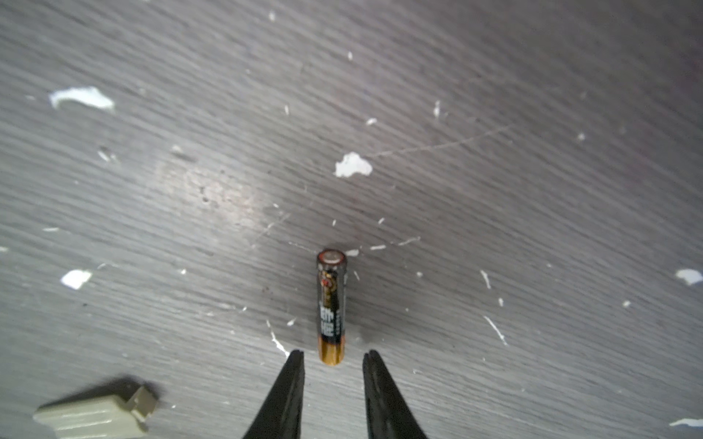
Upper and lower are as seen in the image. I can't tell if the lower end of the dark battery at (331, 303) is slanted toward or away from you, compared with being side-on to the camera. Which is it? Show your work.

Ends: lower (331, 365); upper (331, 248)
Axis, upper to lower (right, down, forward): [-0.03, 0.93, 0.37]
Result: away

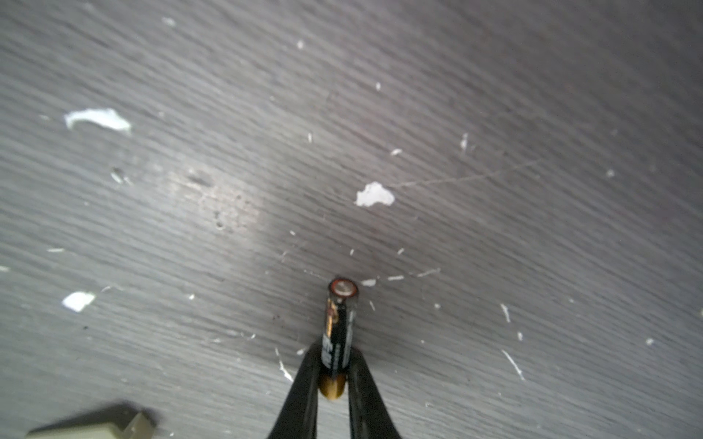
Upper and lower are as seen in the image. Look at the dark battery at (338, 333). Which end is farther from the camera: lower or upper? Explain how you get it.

Ends: upper (344, 278); lower (331, 399)
Axis, lower to upper (right, down, forward): [0.10, -0.95, -0.30]
Result: lower

